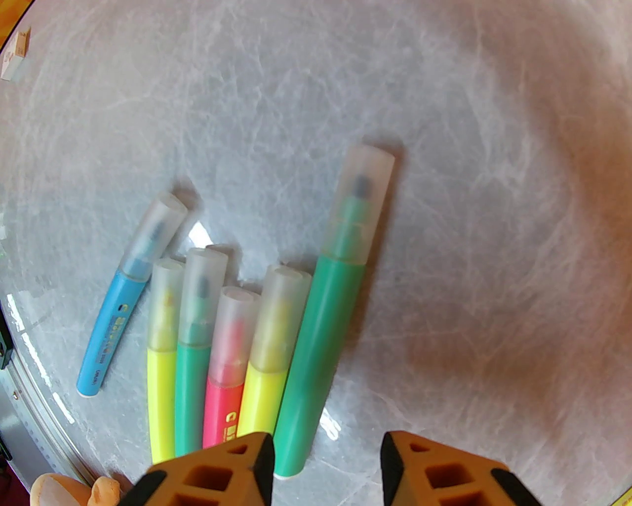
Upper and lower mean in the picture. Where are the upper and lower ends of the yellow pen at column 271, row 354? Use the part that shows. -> column 291, row 267 and column 254, row 440
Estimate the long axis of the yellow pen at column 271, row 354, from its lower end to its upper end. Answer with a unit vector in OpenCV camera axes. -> [0.23, -0.97, -0.07]
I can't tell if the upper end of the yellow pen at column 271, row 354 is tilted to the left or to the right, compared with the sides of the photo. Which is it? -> right
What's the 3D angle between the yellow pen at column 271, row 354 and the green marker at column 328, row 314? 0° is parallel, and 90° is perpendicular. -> 2 degrees
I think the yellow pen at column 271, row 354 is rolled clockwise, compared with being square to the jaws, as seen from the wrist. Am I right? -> yes
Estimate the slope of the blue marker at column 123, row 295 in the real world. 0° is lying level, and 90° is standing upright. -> 0 degrees
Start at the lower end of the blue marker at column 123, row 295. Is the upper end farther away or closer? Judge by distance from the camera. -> closer
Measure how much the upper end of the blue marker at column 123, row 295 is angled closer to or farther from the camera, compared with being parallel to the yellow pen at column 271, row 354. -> closer by 20 degrees
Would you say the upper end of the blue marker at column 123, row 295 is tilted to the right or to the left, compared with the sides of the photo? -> right
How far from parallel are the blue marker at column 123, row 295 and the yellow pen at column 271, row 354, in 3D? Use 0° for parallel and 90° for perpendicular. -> 27 degrees
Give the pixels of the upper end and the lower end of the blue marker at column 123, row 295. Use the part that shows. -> column 175, row 196 and column 85, row 397
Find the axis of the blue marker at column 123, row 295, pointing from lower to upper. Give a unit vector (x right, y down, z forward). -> [0.62, -0.76, -0.21]
